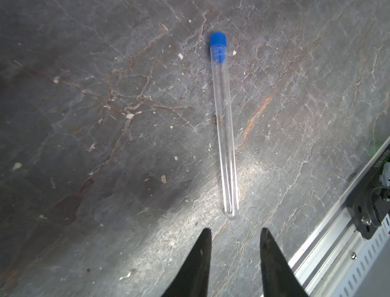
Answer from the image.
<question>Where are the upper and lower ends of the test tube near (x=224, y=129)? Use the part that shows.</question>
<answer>(x=216, y=32) and (x=232, y=219)</answer>
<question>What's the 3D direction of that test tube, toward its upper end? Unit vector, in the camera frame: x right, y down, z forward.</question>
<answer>[-0.10, -0.99, -0.07]</answer>
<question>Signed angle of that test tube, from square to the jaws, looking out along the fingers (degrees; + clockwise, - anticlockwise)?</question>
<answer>-5</answer>
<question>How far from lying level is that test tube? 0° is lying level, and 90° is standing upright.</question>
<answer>1°</answer>
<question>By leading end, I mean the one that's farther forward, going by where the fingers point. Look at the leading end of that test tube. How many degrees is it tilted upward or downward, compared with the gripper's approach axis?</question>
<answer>67° upward</answer>
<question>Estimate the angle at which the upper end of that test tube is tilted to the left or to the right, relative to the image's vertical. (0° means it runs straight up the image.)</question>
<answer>5° to the left</answer>
